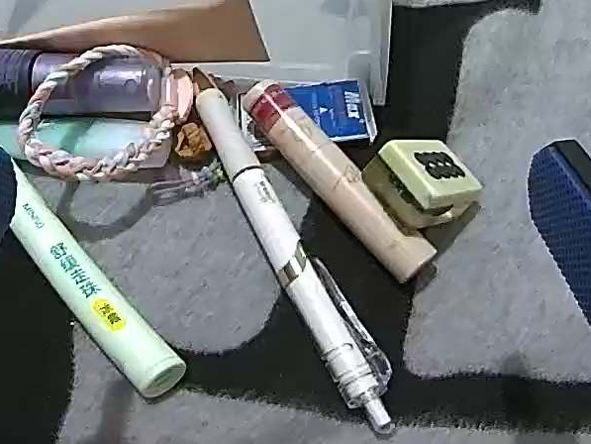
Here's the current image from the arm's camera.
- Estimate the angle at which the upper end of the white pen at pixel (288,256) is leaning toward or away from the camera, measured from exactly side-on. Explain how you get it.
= Ends: upper (194,72); lower (389,433)
Axis, lower to upper (right, down, forward): [-0.43, -0.79, 0.43]
Result: Away from the camera by 26°.
